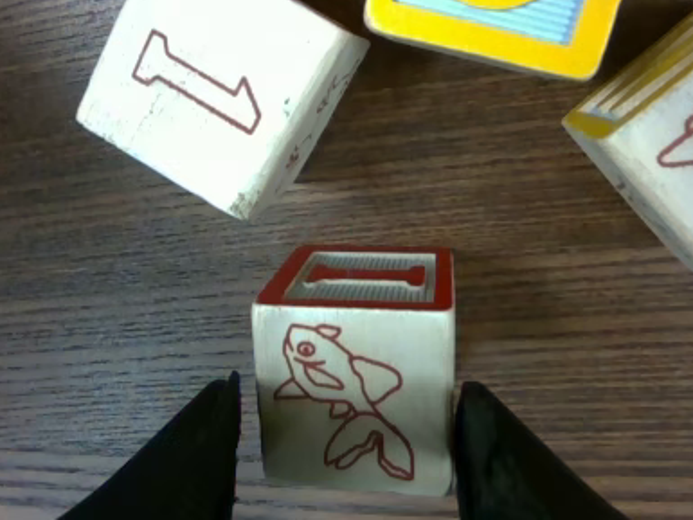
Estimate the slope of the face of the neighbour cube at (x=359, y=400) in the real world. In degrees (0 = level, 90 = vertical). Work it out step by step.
Normal (right, down, forward): x=-0.14, y=0.32, z=-0.94
Up: x=-0.17, y=0.32, z=-0.93
Result: 1°
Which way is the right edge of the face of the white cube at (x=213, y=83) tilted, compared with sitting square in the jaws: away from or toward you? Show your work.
Normal (right, down, forward): x=-0.16, y=0.32, z=-0.94
Line between the fingertips: x=1.00, y=0.01, z=-0.01
Result: toward me
